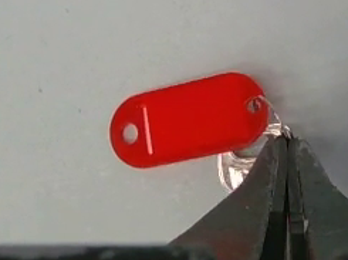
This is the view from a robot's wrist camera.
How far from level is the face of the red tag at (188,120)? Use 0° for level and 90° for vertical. 5°
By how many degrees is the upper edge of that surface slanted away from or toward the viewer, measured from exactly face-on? Away from the viewer by 6°
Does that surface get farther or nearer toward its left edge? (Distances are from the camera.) Farther
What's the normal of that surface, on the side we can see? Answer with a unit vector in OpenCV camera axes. [-0.30, -0.08, -0.95]
